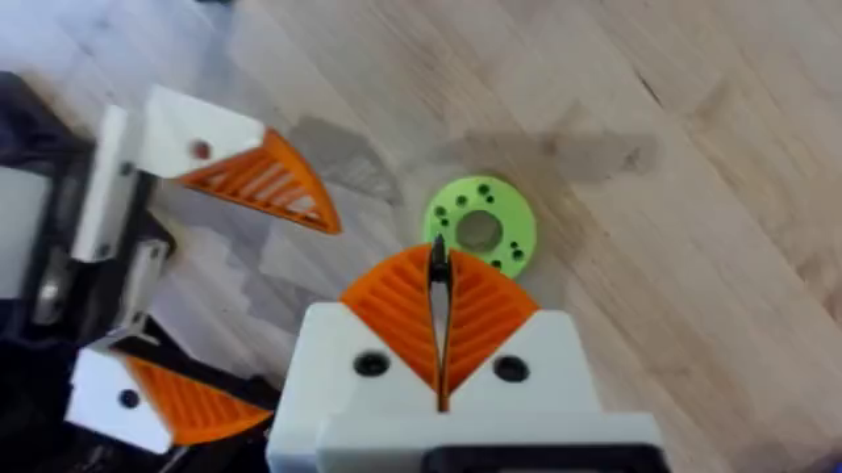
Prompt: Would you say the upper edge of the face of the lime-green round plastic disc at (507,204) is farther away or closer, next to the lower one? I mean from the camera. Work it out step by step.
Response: Normal (right, down, forward): [-0.13, 0.22, -0.97]
Result: Closer

